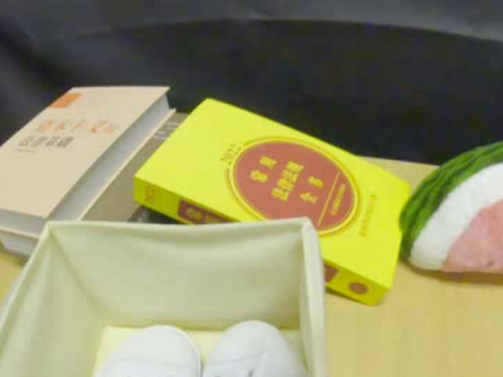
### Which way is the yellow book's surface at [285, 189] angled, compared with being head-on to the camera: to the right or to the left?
To the right

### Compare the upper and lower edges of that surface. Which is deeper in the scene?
The upper edge

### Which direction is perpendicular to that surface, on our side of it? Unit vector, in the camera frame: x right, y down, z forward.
[0.21, -0.66, -0.72]

